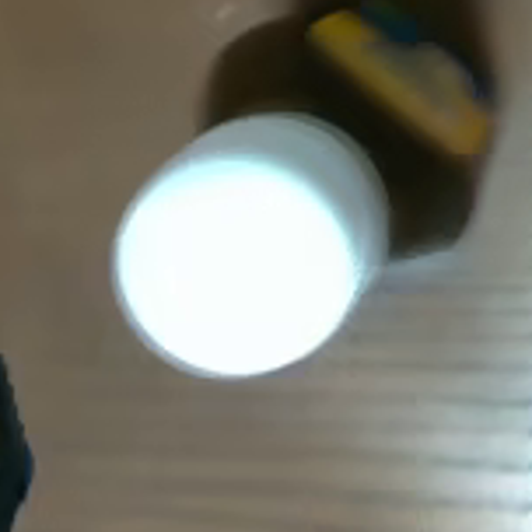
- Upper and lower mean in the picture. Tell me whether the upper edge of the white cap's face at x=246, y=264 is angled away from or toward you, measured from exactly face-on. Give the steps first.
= Normal (right, down, forward): (-0.23, 0.39, -0.89)
Result: toward
